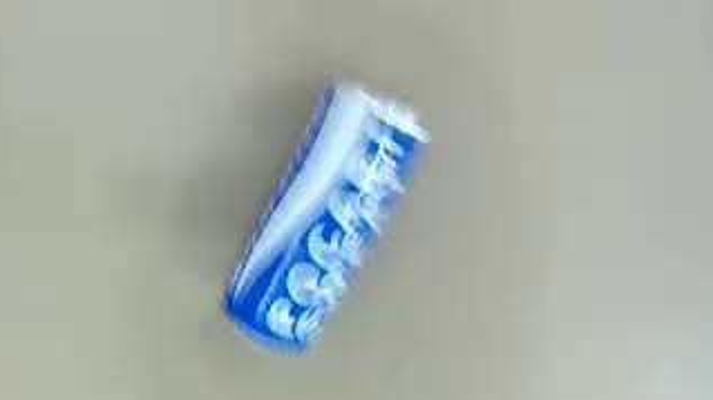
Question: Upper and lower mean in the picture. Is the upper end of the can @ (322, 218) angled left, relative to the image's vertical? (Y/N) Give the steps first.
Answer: Ends: upper (385, 96); lower (255, 339)
Result: N

